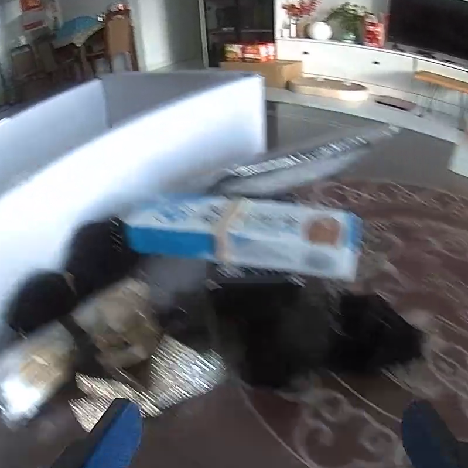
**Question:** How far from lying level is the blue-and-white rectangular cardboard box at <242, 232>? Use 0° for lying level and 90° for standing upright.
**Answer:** 1°

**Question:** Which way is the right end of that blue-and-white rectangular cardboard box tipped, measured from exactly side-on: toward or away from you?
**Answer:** Toward

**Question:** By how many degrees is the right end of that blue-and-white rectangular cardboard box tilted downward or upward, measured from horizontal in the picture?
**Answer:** Down by 7°

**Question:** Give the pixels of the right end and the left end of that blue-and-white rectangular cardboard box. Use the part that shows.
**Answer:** <361, 249> and <123, 221>

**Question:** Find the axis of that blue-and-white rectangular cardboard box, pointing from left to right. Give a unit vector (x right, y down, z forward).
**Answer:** (0.96, 0.11, -0.27)

